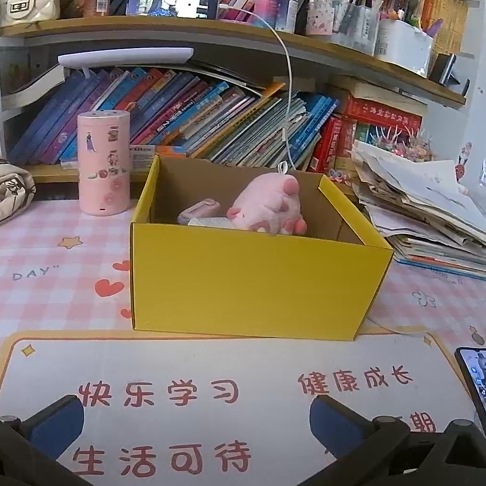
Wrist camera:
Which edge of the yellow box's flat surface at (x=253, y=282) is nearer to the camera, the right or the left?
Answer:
The left edge
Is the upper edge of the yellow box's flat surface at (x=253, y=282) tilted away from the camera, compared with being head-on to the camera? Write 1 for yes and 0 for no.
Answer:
0
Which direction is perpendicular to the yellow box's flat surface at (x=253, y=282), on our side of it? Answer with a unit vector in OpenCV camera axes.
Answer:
(0.12, 0.49, -0.86)
